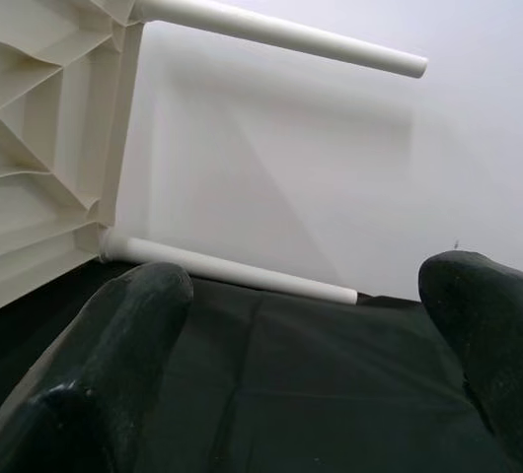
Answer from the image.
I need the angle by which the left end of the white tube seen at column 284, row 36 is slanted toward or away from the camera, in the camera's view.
Toward by 4°
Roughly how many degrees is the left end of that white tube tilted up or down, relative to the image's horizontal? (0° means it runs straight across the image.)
Up by 12°
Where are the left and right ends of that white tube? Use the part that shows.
column 135, row 5 and column 425, row 67
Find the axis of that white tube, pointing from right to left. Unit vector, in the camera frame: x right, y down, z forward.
(-0.98, -0.15, -0.10)
